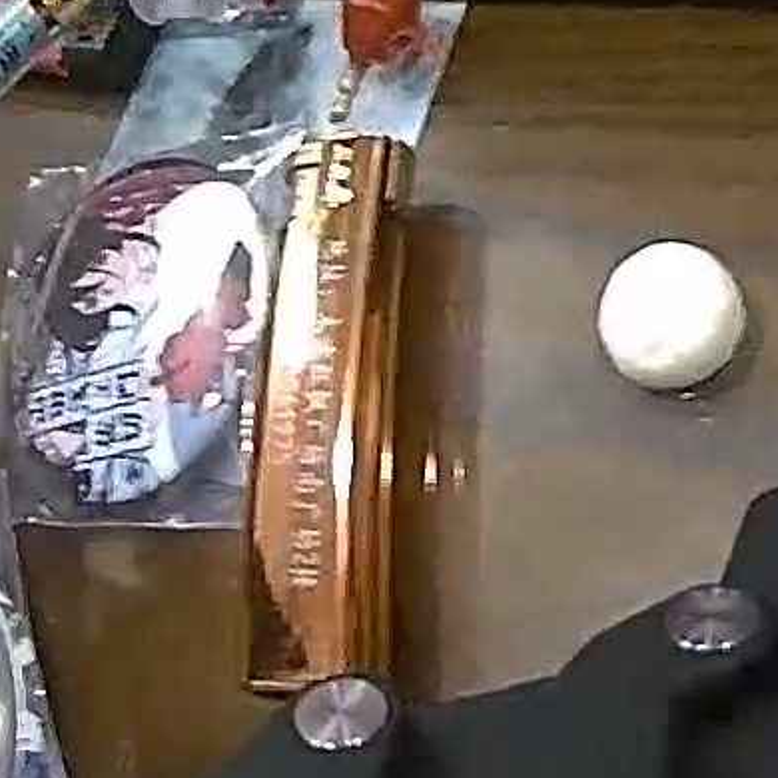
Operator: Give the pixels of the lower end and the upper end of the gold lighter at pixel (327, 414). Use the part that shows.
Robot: (321, 698) and (358, 131)
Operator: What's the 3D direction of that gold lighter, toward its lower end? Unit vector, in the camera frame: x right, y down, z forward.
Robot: (-0.08, 0.93, -0.37)
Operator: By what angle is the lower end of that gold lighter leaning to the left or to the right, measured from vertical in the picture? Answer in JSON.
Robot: {"direction": "left", "degrees": 4}
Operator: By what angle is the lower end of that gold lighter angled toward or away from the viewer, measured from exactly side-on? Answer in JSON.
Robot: {"direction": "toward", "degrees": 21}
